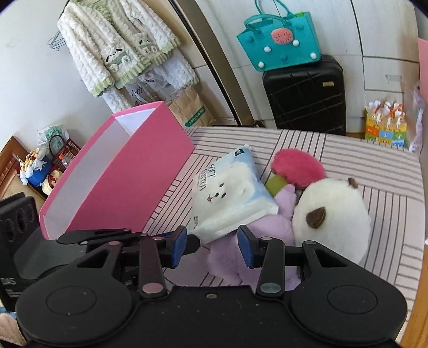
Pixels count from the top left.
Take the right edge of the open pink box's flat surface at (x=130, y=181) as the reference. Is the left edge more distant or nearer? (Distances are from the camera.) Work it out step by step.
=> Normal (right, down, forward): [0.80, 0.14, -0.58]
Result: nearer
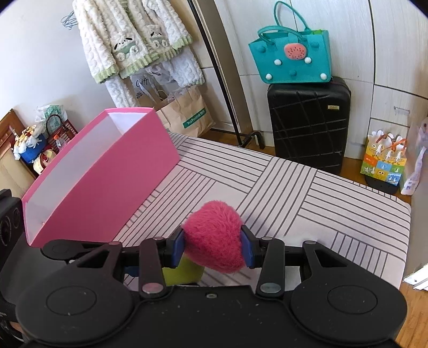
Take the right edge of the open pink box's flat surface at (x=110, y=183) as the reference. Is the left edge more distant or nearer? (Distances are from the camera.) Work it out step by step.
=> Normal (right, down, forward): [0.79, 0.26, -0.56]
Result: nearer
